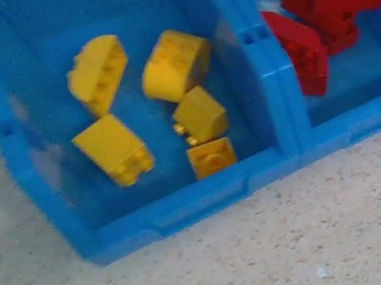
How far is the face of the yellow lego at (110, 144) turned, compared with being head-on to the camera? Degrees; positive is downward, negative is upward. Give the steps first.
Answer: Normal (right, down, forward): [-0.16, -0.42, -0.89]
Result: -26
